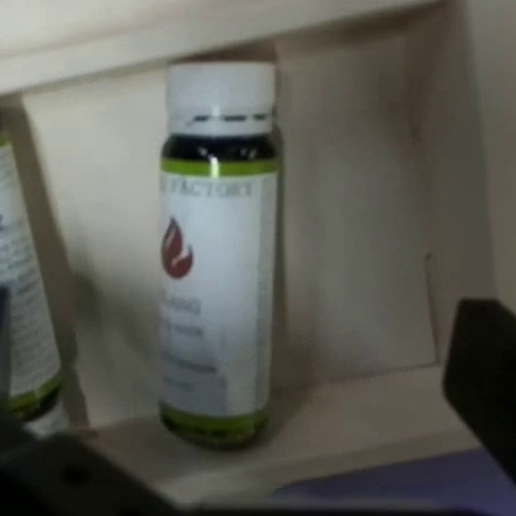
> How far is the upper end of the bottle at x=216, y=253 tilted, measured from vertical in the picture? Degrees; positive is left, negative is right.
0
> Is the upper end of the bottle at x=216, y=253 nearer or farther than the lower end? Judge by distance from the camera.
nearer
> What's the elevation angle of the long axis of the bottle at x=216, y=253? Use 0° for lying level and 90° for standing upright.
0 degrees
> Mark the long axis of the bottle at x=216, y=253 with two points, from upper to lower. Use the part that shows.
x=215, y=62 and x=217, y=447
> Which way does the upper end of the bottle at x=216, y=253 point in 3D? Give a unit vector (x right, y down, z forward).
(0.01, -0.97, -0.26)
